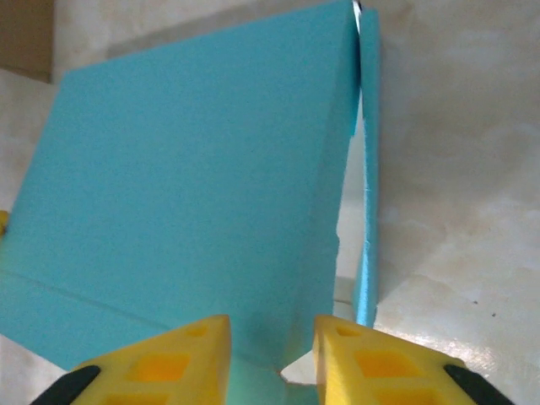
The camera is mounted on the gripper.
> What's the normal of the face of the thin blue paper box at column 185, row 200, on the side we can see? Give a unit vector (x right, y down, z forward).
[-0.45, -0.30, -0.84]
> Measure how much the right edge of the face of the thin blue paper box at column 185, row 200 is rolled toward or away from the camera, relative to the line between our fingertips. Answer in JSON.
{"direction": "toward", "degrees": 27}
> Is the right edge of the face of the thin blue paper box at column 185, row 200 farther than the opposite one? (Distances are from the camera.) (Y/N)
N
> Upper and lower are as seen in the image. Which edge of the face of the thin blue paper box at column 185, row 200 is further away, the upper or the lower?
the upper edge
